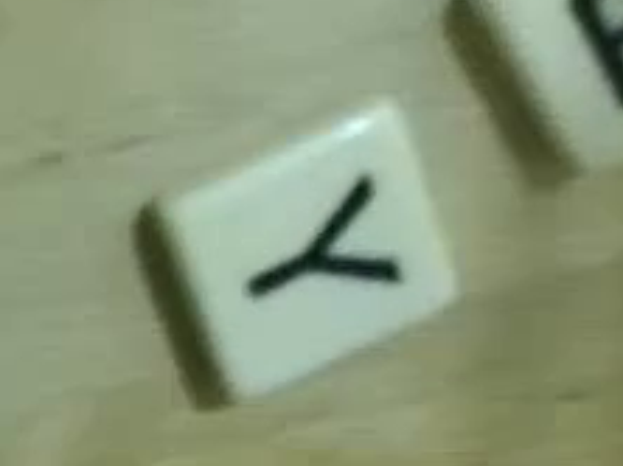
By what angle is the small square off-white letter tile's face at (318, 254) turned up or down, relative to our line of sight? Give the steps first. Normal (right, down, forward): x=0.43, y=0.27, z=-0.86
Result: Down by 18 degrees.
